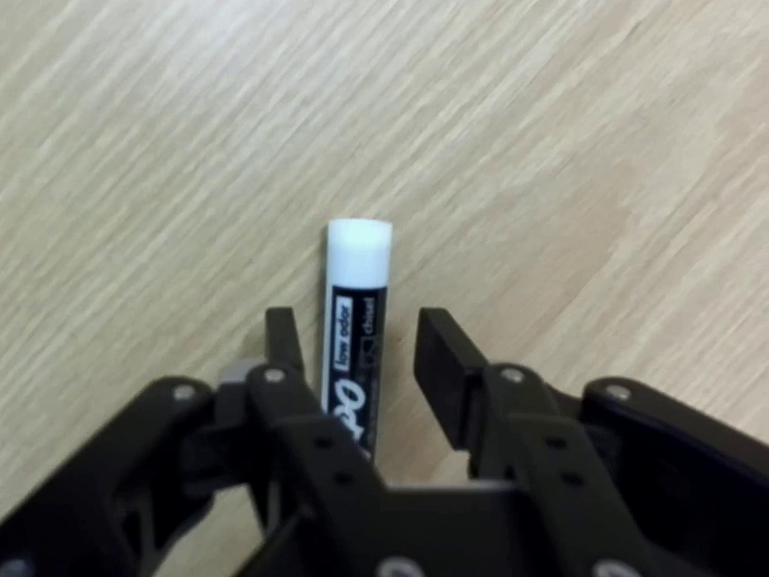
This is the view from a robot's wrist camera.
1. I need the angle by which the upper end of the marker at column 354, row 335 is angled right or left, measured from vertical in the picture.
Right by 2 degrees
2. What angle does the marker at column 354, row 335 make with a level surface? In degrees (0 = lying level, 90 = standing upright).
0 degrees
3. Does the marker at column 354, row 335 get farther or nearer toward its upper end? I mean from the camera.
Nearer
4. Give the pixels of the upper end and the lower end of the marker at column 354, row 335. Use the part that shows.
column 358, row 219 and column 349, row 455
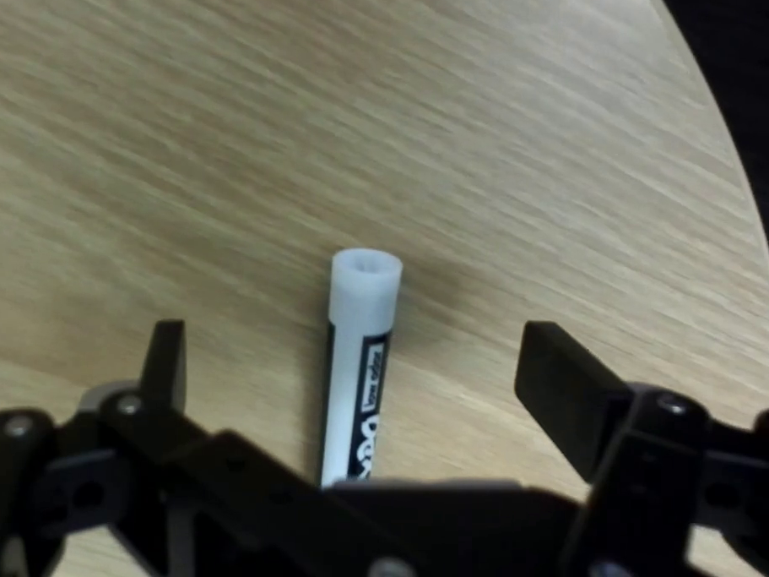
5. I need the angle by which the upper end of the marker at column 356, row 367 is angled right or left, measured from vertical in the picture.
Right by 6 degrees
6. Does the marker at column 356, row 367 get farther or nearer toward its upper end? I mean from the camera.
Nearer
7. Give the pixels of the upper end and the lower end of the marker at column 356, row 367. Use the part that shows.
column 368, row 249 and column 343, row 491
